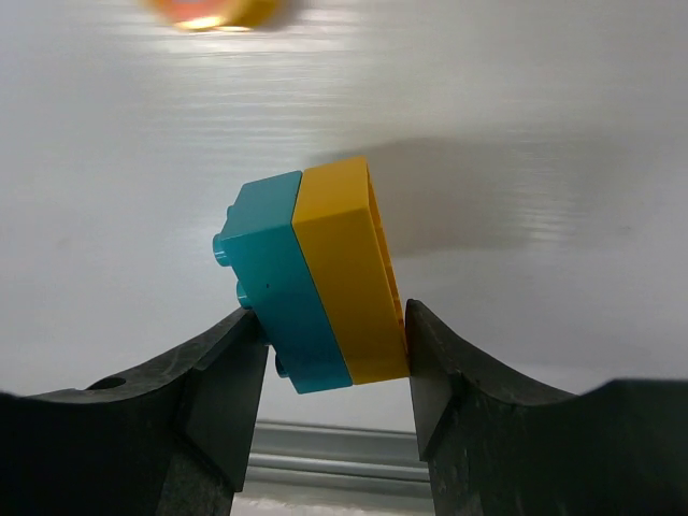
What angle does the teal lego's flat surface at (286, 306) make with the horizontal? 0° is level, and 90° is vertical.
9 degrees.
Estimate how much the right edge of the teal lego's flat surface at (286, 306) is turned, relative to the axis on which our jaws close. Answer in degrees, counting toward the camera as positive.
0
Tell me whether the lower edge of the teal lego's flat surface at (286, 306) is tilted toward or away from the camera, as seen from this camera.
Away.
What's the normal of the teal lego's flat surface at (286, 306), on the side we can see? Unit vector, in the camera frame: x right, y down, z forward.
[-0.04, 0.55, -0.83]
